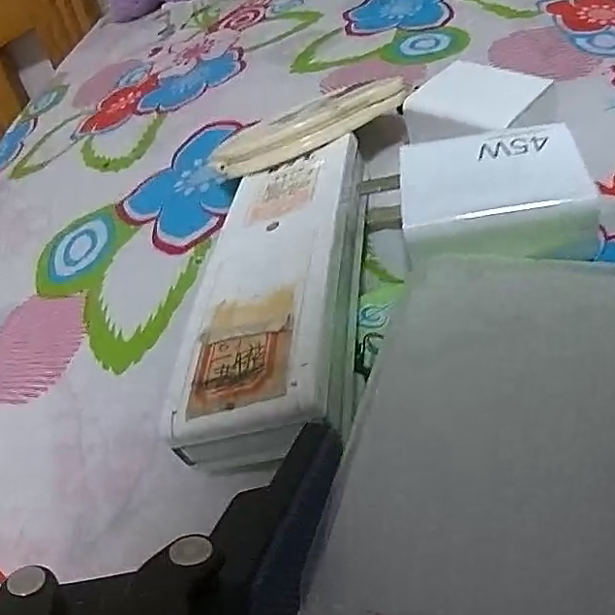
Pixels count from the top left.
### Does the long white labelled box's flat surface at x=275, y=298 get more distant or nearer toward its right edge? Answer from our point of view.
nearer

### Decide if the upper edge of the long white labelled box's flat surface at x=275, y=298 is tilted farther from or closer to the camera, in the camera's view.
farther

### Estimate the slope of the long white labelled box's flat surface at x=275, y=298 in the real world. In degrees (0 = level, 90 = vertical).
9 degrees

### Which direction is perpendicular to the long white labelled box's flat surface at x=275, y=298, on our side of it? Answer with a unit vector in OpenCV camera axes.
x=-0.41, y=-0.69, z=-0.60

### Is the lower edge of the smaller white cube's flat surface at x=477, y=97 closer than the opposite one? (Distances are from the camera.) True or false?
true

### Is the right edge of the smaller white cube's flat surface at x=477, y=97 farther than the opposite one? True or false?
false

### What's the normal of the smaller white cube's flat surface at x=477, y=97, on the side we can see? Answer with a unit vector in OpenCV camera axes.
x=-0.33, y=-0.62, z=-0.71

